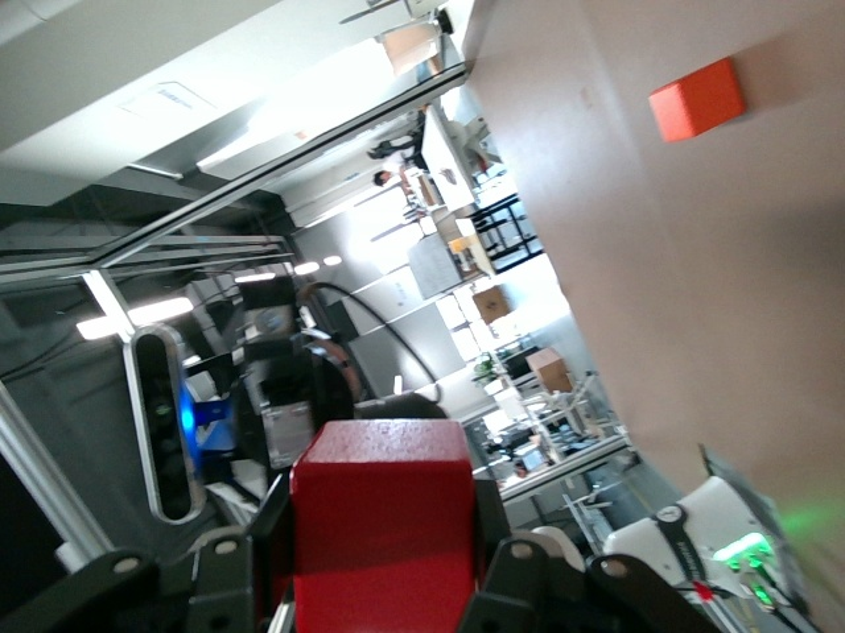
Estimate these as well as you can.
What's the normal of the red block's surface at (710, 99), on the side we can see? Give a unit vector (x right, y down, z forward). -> (-0.10, 0.21, -0.97)
